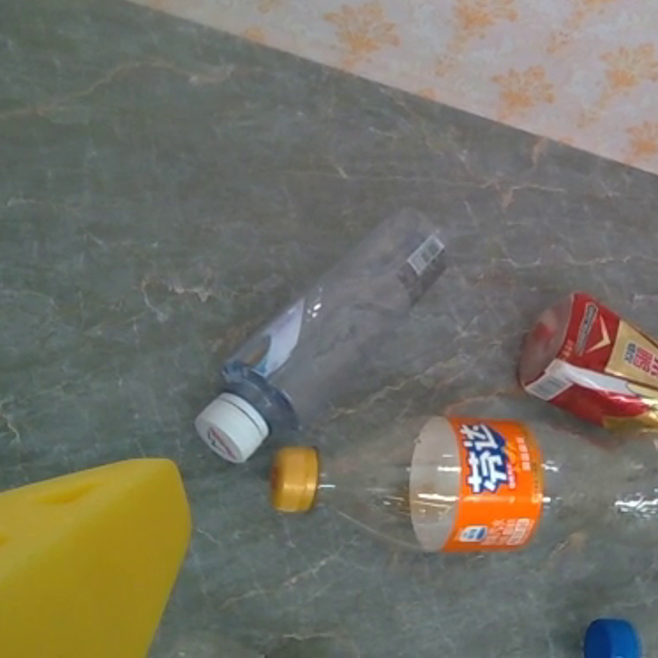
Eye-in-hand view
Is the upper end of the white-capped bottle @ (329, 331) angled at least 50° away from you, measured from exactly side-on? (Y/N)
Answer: N
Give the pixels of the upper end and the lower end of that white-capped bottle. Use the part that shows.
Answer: (429, 221) and (217, 454)
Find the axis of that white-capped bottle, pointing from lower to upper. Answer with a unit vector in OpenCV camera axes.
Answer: (0.61, -0.68, 0.41)
